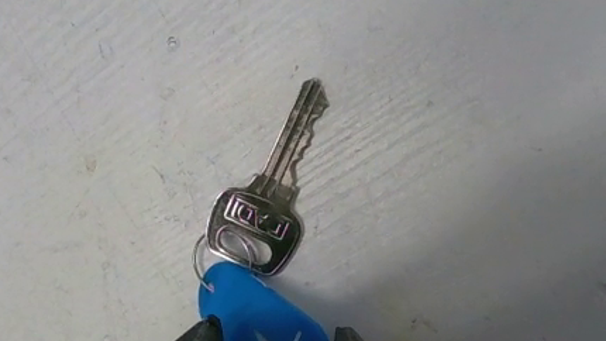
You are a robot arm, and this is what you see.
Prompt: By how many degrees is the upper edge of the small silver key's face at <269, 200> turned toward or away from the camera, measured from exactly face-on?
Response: 1 deg away from the camera

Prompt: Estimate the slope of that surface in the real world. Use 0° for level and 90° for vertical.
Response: 3 deg

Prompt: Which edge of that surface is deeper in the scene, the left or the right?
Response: The left edge

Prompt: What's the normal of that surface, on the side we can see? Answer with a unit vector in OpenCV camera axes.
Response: [-0.23, -0.06, -0.97]

